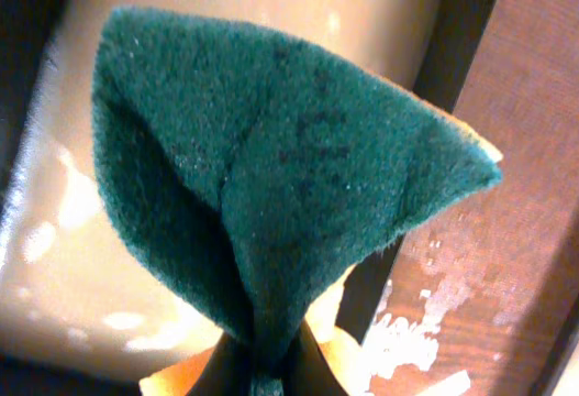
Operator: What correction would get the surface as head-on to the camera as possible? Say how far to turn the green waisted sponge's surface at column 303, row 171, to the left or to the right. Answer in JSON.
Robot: {"turn": "left", "degrees": 8}
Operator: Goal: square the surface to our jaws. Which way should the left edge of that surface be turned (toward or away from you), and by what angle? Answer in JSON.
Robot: {"turn": "away", "degrees": 2}
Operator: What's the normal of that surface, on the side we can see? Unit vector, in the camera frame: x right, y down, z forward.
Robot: x=0.09, y=0.02, z=-1.00
